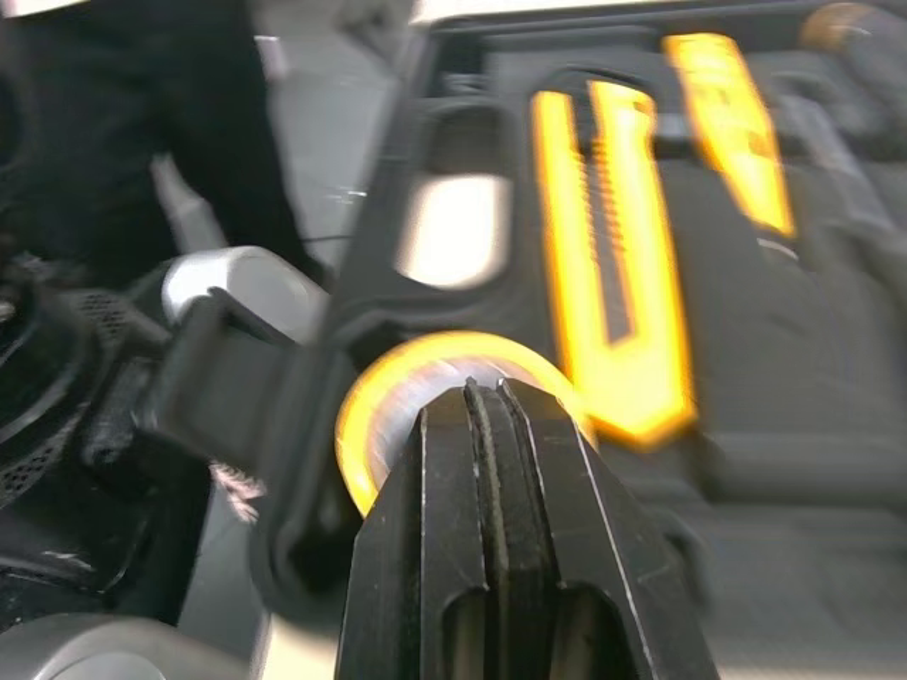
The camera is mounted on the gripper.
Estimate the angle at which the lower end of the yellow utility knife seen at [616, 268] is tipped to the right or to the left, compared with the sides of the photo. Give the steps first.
Ends: lower [642, 448]; upper [587, 79]
Result: To the right by 8°
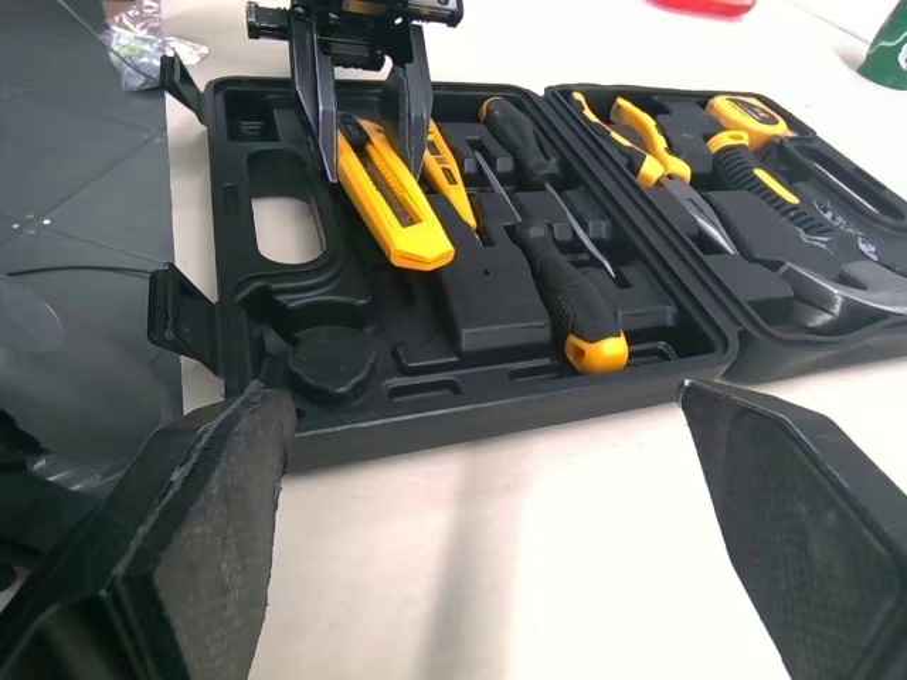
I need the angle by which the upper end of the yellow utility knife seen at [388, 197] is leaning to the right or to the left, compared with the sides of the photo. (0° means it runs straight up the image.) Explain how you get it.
Ends: upper [339, 116]; lower [433, 272]
Result: To the left by 31°
